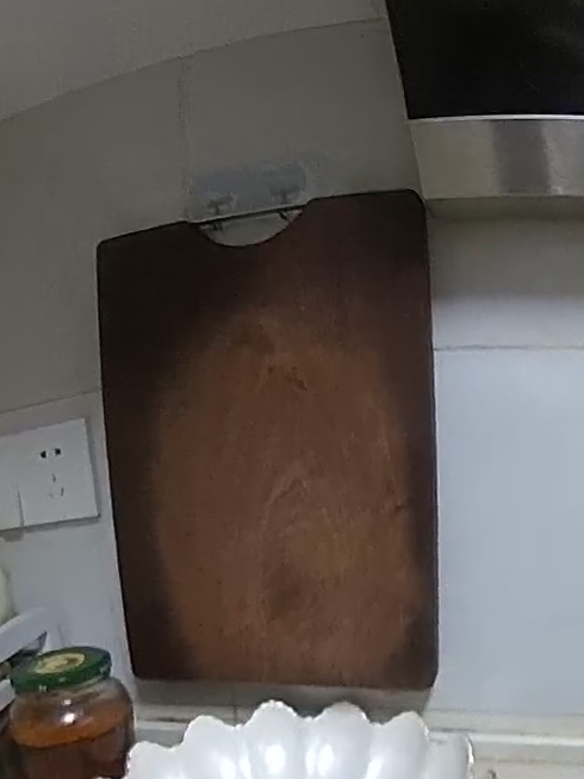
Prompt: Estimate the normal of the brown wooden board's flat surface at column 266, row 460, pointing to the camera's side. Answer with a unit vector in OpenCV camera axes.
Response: (-0.30, -0.04, -0.95)

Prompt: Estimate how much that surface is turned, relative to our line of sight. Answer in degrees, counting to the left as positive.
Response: 20

